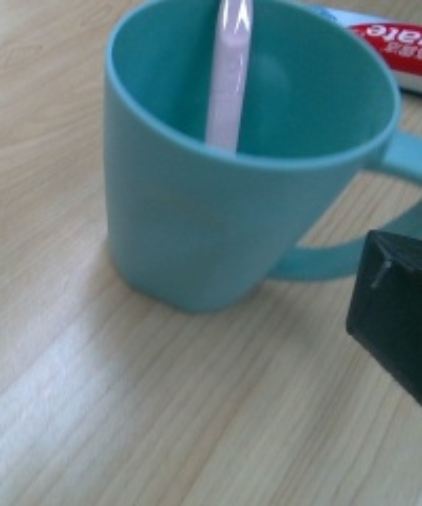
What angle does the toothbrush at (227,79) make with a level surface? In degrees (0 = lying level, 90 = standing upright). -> 45°
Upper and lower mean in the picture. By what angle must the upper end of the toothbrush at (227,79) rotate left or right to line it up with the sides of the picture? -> turn it left by 6°
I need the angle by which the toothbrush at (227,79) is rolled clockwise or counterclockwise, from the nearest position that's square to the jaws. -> clockwise by 4°
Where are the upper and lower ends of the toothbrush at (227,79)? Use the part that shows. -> (236,0) and (219,150)
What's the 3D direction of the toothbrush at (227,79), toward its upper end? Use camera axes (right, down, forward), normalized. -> (0.11, -0.98, -0.18)
